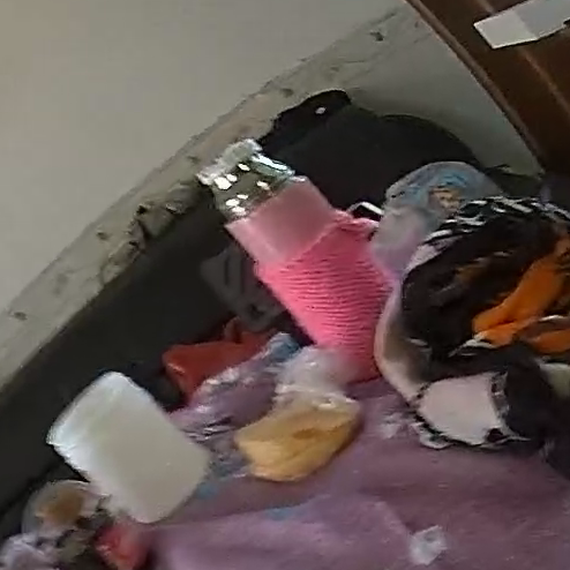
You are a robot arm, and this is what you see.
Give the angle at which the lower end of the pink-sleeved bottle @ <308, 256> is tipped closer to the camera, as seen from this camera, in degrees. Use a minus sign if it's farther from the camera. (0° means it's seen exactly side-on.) 2
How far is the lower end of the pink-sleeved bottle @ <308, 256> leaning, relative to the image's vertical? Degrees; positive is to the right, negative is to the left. 34
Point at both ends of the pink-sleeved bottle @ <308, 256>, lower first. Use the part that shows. <379, 371> and <227, 147>
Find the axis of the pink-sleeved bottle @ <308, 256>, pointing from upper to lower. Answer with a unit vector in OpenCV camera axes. [0.51, 0.86, -0.02]
